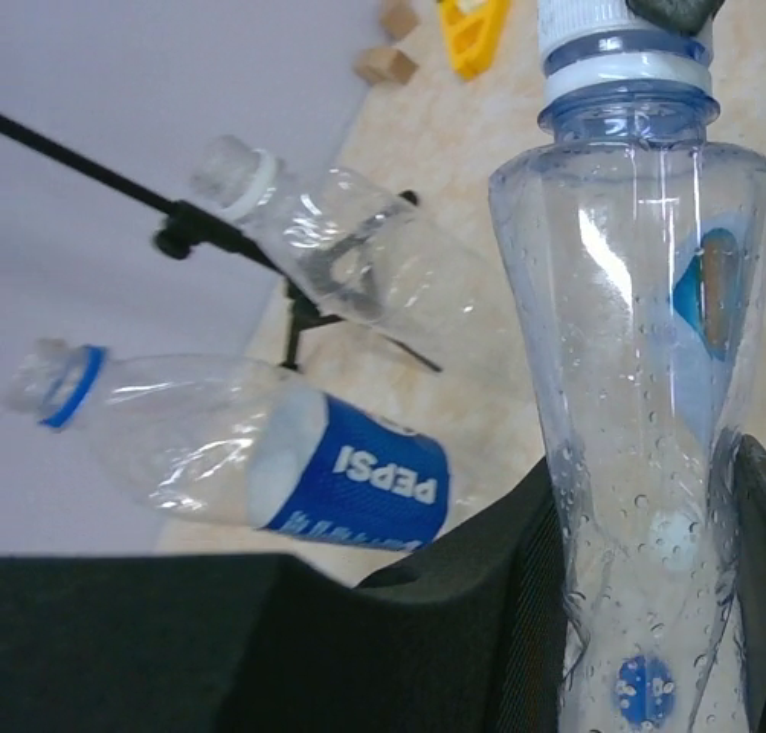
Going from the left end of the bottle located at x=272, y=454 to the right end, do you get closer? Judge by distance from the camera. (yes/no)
no
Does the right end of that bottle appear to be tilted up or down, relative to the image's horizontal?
down
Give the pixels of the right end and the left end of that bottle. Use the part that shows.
x=469, y=510 and x=11, y=383
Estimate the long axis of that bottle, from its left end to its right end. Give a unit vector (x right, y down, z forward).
x=0.83, y=0.37, z=0.41
